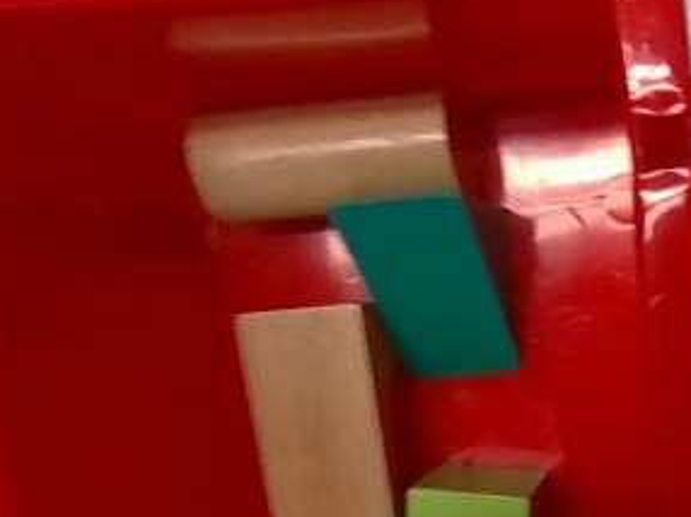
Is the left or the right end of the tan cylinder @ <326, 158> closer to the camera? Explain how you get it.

Ends: left <194, 184>; right <449, 134>
Axis, right to left (right, down, forward): [-0.91, 0.21, 0.36]
Result: The right end

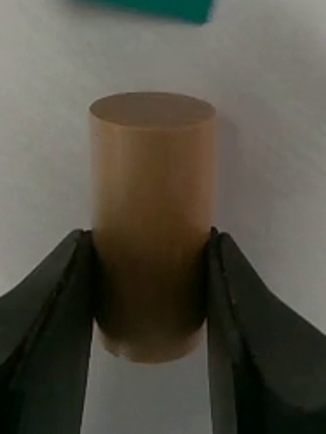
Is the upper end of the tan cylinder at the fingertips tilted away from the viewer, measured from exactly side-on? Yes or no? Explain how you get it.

Ends: upper <155, 94>; lower <147, 361>
Axis, lower to upper (right, down, forward): [0.03, -0.92, -0.40]
Result: No

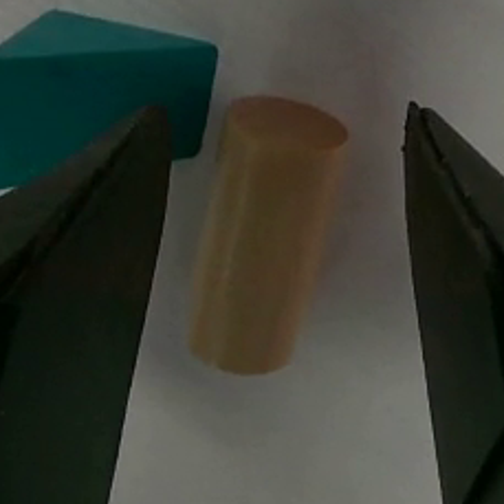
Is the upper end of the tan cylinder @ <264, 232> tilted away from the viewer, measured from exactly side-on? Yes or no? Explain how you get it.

Ends: upper <291, 100>; lower <235, 373>
Axis, lower to upper (right, down, forward): [0.17, -0.85, -0.50]
Result: No

